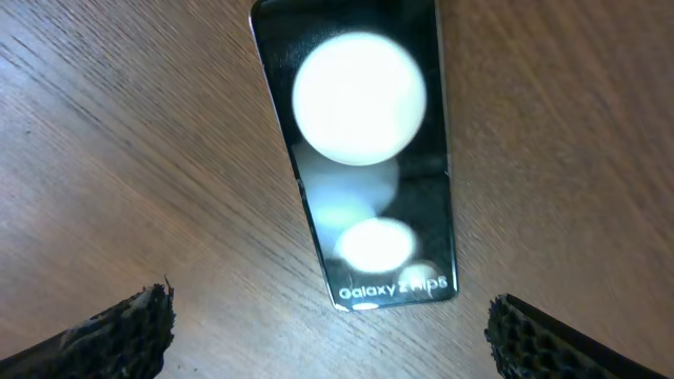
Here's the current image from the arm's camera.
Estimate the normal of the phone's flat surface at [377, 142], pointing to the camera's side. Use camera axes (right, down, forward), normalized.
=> [-0.08, 0.44, -0.89]
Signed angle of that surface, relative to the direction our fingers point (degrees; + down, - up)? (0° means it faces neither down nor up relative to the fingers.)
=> 0
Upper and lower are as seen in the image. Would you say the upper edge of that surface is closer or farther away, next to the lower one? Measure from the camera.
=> closer
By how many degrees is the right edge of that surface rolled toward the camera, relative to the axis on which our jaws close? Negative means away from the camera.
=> 5
